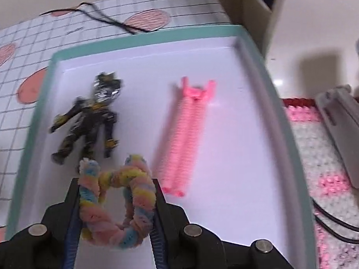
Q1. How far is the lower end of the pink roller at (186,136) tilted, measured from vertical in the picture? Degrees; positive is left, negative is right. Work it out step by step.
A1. Ends: lower (169,194); upper (201,77)
Result: 15

